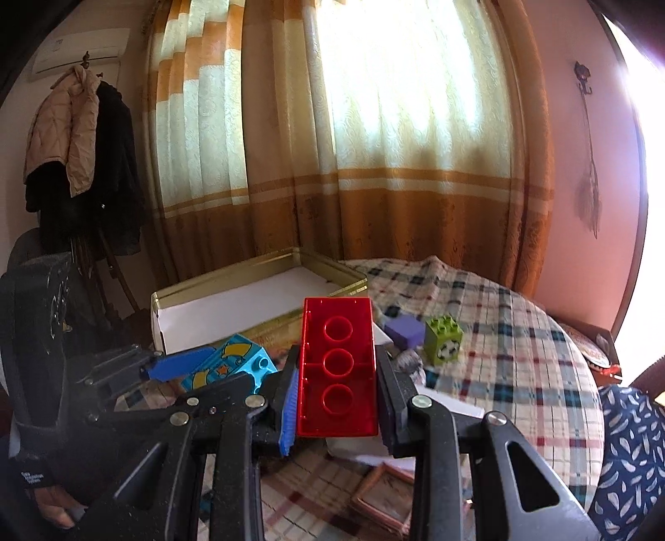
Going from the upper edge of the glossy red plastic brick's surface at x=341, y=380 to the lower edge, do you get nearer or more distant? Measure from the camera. nearer
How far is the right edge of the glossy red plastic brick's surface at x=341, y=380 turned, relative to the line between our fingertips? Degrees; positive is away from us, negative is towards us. -5
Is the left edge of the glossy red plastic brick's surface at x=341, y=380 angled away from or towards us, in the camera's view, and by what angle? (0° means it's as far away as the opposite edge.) away by 4°
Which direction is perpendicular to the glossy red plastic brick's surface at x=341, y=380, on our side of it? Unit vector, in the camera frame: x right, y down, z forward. (-0.10, -0.58, -0.81)
